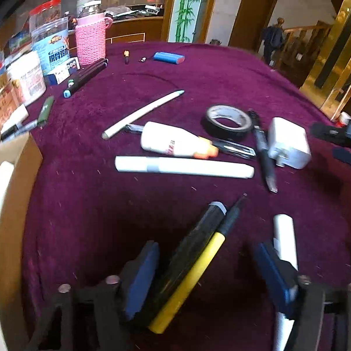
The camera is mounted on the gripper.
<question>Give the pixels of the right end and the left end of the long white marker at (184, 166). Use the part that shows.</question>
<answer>(254, 172) and (114, 163)</answer>
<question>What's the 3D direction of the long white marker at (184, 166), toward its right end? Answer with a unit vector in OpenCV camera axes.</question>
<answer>(1.00, 0.06, 0.02)</answer>
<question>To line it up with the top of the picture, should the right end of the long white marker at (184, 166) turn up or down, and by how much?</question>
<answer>Turn it up by 4 degrees</answer>
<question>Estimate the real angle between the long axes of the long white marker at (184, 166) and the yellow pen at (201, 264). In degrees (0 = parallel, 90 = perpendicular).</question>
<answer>54 degrees</answer>
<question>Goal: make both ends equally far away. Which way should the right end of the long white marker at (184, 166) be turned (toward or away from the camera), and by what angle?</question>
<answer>Turn it toward the camera by 4 degrees</answer>
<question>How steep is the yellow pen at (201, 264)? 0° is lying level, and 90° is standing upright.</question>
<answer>3 degrees</answer>
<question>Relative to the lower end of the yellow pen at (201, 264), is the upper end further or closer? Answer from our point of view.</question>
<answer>Further</answer>
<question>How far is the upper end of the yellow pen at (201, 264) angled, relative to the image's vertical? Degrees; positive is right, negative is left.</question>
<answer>34</answer>
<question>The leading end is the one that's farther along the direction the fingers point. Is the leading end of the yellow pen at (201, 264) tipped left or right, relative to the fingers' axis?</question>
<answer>Right</answer>
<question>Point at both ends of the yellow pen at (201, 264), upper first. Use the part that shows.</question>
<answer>(245, 193) and (153, 332)</answer>
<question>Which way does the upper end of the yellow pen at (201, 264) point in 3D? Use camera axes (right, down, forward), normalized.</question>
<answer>(0.61, -0.58, 0.54)</answer>
